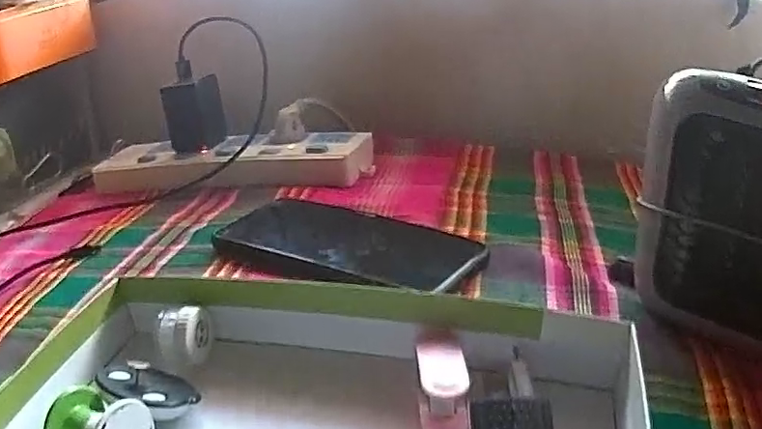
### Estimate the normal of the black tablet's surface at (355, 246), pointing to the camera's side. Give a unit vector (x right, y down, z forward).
[-0.03, -0.92, -0.40]

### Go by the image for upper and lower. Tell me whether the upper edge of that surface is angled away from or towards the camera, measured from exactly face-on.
away

